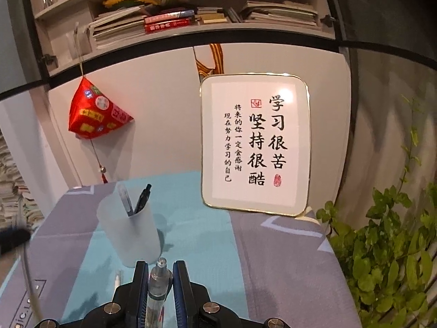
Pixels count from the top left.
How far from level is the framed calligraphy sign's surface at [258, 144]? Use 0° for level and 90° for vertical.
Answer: 65 degrees
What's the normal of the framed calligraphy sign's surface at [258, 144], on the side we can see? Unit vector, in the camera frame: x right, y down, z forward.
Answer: x=-0.22, y=0.02, z=-0.98
